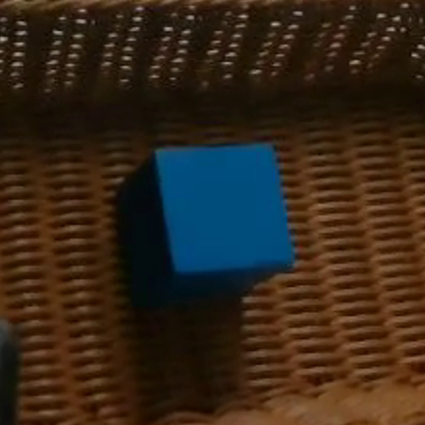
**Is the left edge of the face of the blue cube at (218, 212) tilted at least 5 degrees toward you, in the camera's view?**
yes

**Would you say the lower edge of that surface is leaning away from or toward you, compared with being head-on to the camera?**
toward

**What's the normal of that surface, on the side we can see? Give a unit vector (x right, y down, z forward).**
[0.40, -0.29, -0.87]

